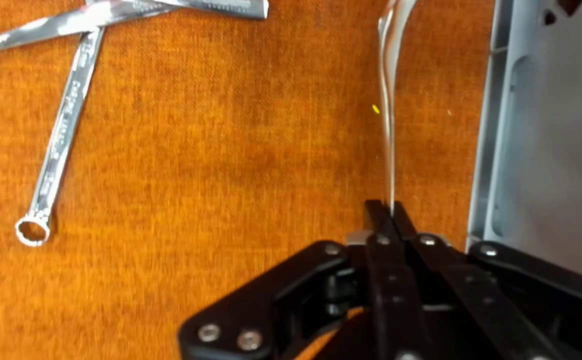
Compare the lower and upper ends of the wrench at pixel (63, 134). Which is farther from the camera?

lower

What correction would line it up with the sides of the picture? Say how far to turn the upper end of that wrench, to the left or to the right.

turn it left by 17 degrees

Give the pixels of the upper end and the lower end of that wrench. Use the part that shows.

(96, 25) and (29, 246)

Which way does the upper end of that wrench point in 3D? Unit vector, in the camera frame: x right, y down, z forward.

(0.33, -0.94, -0.10)

